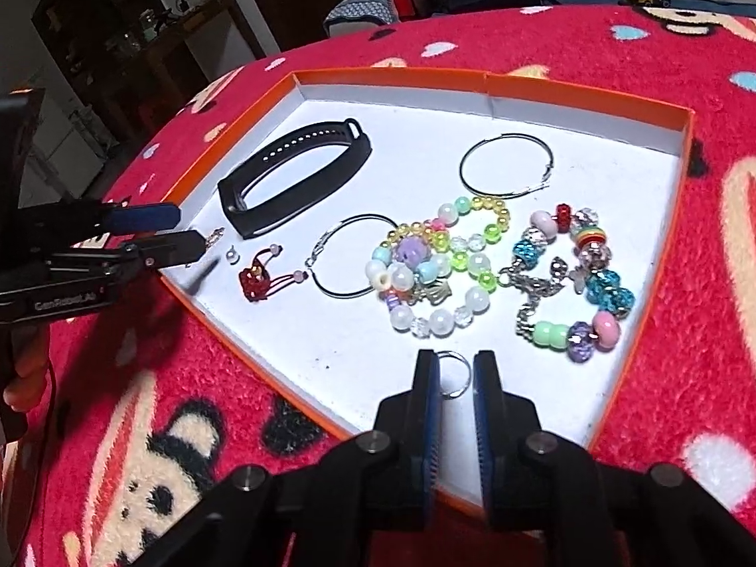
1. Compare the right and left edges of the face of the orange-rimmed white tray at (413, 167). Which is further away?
the left edge
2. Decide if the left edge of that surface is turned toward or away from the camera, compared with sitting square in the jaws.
away
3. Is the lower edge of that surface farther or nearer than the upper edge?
nearer
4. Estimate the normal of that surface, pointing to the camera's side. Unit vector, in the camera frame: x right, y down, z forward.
x=-0.39, y=-0.53, z=-0.76
